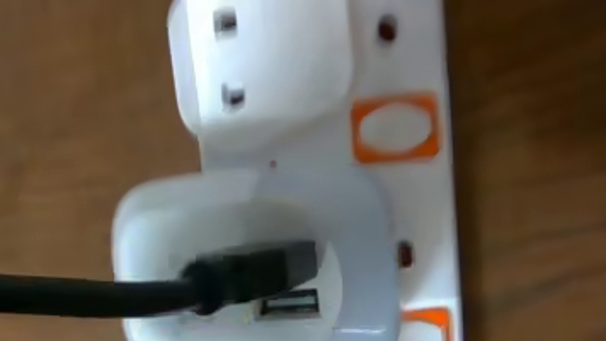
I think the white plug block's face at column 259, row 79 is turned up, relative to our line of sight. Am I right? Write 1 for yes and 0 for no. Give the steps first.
Normal (right, down, forward): [-0.23, -0.08, -0.97]
Result: 1
